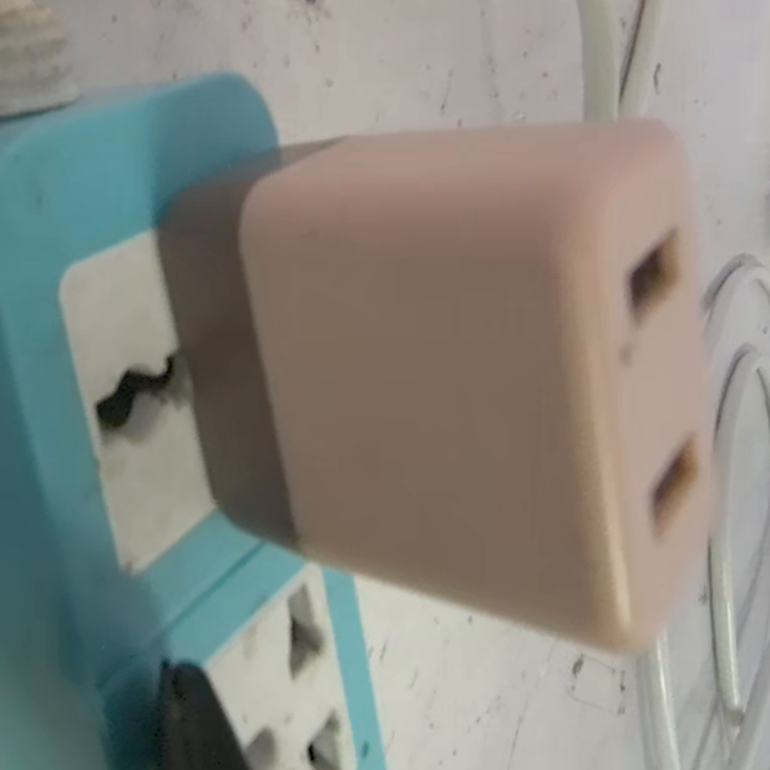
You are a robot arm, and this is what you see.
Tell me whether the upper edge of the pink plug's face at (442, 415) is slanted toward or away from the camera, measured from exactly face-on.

toward

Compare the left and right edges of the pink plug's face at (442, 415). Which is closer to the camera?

right

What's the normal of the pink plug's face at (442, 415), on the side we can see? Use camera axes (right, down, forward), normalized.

x=-0.45, y=0.41, z=-0.79

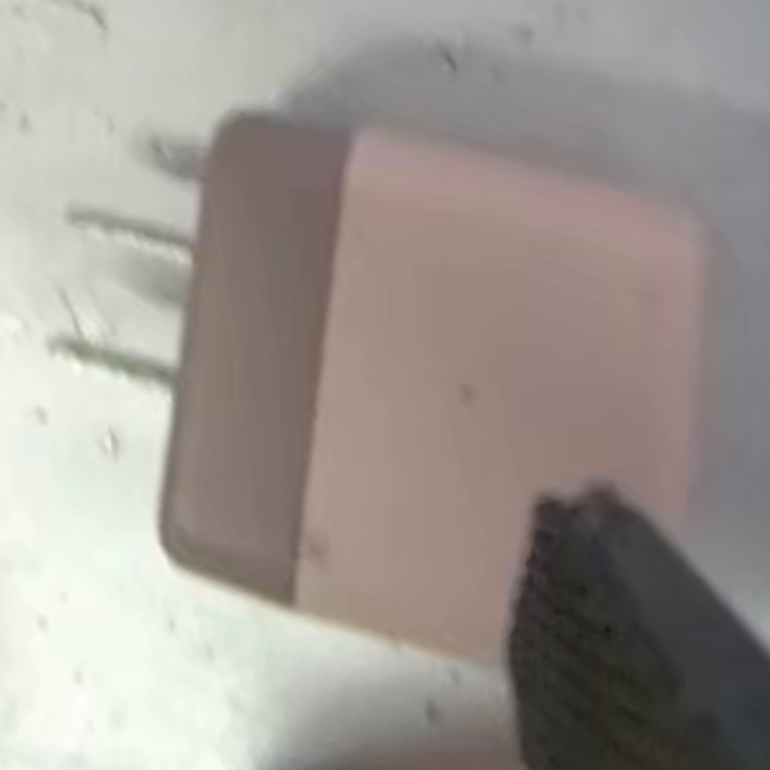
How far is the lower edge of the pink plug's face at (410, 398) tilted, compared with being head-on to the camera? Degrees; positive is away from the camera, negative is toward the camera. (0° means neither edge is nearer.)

10

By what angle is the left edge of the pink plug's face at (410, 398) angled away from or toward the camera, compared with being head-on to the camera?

away by 6°

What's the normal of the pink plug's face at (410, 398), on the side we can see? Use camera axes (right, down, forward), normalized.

x=-0.11, y=0.16, z=-0.98

